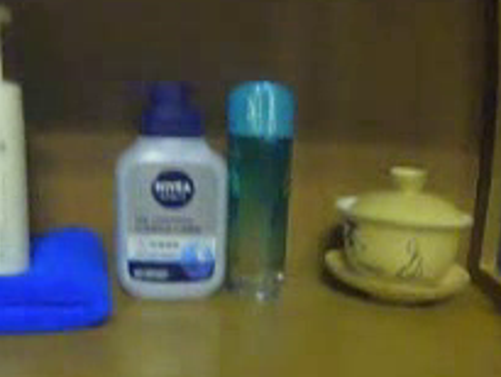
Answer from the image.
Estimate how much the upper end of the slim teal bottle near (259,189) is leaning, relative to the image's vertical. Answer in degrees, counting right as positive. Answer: 2
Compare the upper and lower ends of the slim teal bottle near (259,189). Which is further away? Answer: The lower end.
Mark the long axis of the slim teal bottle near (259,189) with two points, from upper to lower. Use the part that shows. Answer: (261,82) and (254,297)
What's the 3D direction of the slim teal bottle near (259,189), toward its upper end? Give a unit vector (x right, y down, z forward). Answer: [0.04, -0.98, -0.21]
